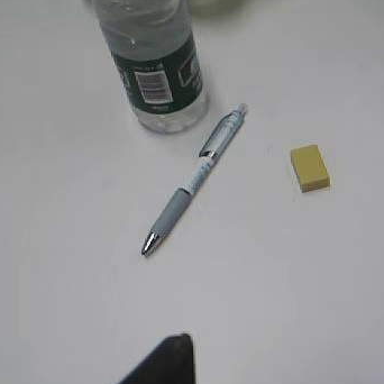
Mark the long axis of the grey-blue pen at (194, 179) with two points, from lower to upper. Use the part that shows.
(145, 255) and (243, 103)
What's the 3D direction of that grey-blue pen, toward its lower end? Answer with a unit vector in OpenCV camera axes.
(-0.48, 0.75, -0.46)
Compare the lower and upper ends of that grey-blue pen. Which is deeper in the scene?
The upper end.
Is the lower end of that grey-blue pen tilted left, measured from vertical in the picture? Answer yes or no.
Yes.
